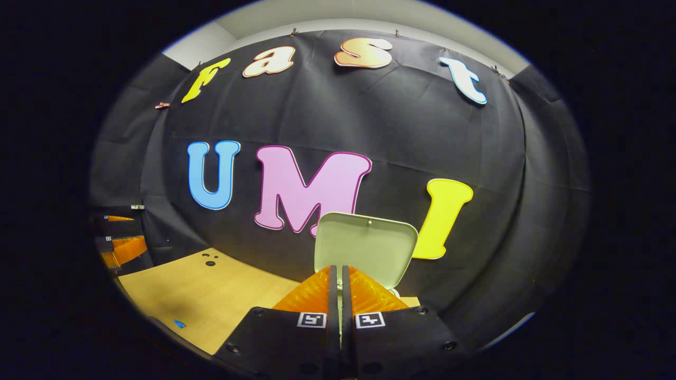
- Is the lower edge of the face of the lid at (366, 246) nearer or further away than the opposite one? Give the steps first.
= Normal (right, down, forward): x=-0.25, y=0.14, z=-0.96
Result: Further away.
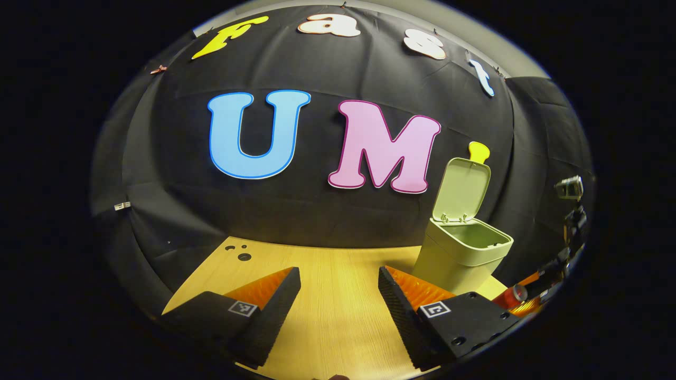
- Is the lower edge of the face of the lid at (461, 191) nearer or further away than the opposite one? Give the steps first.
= Normal (right, down, forward): x=0.02, y=0.28, z=-0.96
Result: Further away.
